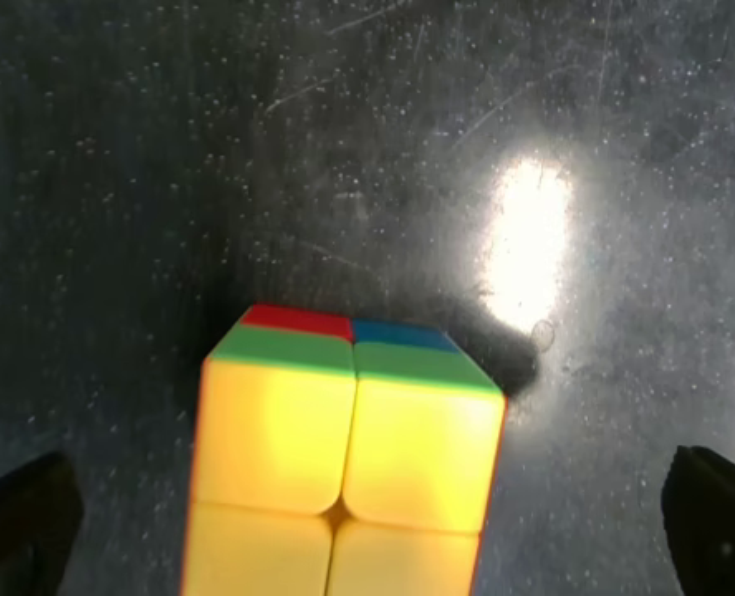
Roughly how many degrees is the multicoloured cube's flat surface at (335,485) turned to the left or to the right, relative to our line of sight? 0°
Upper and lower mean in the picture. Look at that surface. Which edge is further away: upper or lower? Lower
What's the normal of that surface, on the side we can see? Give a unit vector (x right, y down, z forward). x=0.07, y=0.14, z=-0.99
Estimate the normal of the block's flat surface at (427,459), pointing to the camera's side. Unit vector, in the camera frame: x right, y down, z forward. x=0.06, y=0.14, z=-0.99
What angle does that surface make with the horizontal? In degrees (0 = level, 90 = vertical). 0°
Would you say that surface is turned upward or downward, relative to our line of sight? Down
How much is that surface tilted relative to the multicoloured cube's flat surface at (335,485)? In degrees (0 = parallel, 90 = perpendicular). 0°
